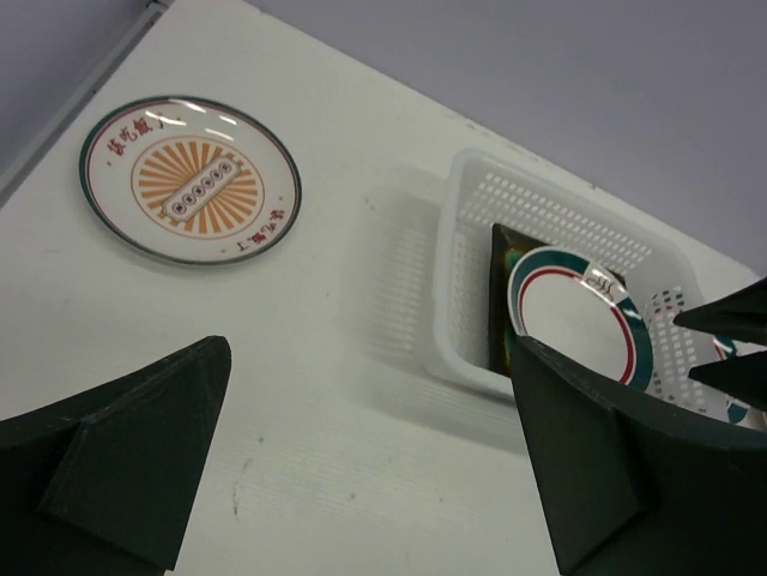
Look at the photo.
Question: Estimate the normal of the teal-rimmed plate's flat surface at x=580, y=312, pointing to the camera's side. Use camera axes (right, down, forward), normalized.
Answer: x=0.27, y=-0.34, z=-0.90

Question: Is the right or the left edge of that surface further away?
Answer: Right.

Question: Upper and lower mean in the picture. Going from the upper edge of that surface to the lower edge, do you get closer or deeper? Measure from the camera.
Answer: Closer.

